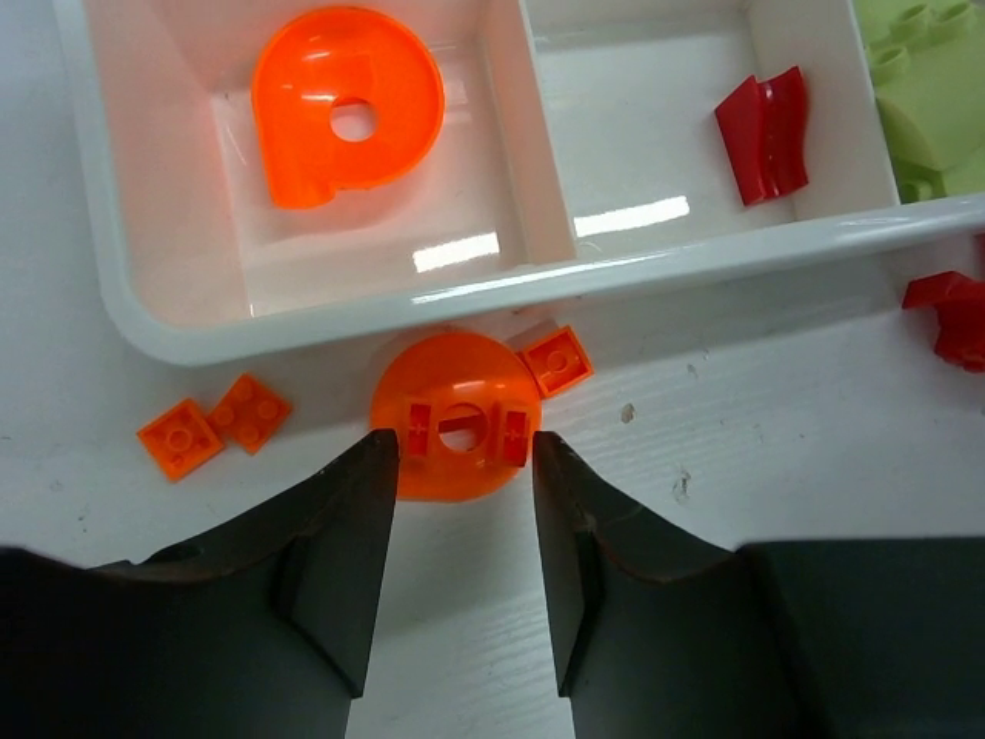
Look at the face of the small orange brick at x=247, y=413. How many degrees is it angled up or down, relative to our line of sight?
1 deg up
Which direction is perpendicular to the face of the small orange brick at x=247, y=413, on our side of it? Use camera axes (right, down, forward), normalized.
[0.16, -0.09, -0.98]
